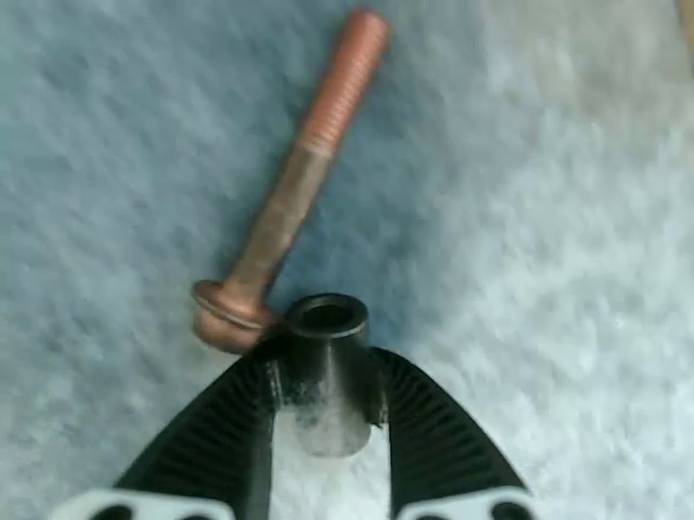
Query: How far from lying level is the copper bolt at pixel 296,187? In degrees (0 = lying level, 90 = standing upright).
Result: 1 degree
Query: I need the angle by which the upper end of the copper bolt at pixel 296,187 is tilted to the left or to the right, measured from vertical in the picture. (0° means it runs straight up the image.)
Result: 26 degrees to the right
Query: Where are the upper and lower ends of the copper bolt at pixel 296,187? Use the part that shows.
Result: 380,16 and 217,347
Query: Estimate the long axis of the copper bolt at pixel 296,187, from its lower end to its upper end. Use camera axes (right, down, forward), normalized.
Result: (0.46, -0.87, -0.19)
